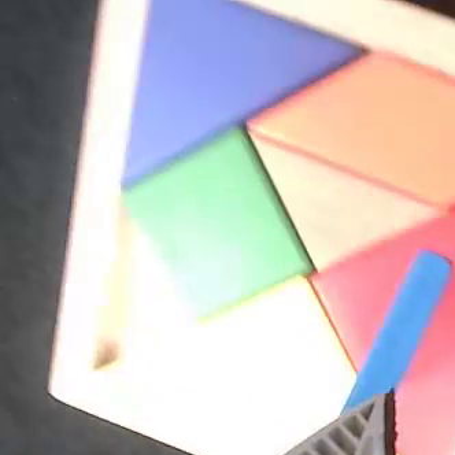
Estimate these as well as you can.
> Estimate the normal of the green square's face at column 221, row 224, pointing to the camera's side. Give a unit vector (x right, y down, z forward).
[-0.45, 0.18, -0.87]
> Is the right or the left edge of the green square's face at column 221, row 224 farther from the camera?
Left
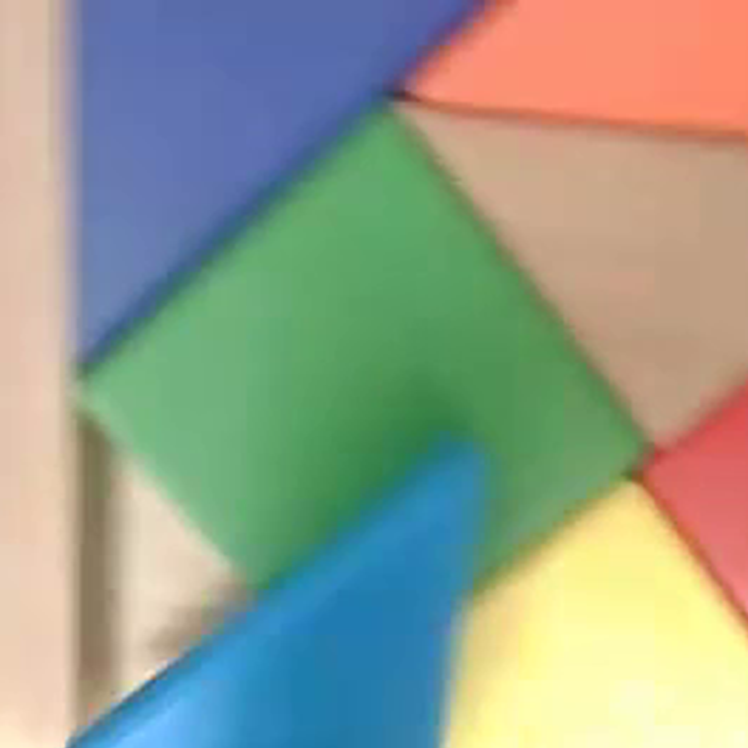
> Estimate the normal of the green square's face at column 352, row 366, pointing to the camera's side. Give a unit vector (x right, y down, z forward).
[-0.03, 0.22, -0.97]
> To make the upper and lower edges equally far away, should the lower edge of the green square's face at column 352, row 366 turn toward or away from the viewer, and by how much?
Turn it toward the viewer by 13 degrees
